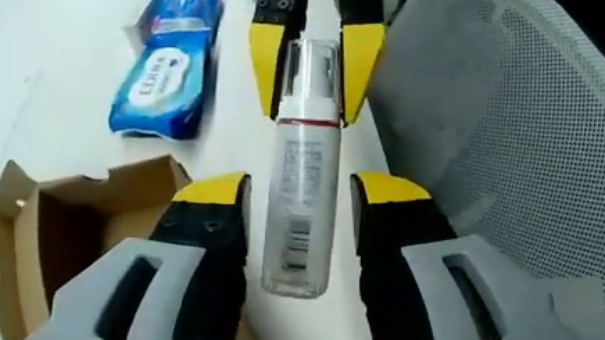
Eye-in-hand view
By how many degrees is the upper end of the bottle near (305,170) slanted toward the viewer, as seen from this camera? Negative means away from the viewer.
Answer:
-4
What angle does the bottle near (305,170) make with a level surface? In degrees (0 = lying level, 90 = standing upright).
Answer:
22 degrees.
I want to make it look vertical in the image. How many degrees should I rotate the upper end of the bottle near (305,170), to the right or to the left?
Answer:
Turn it left by 3 degrees.
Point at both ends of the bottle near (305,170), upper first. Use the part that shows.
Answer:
(312,40) and (297,297)
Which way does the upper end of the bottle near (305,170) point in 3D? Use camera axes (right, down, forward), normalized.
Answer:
x=0.06, y=-1.00, z=0.06
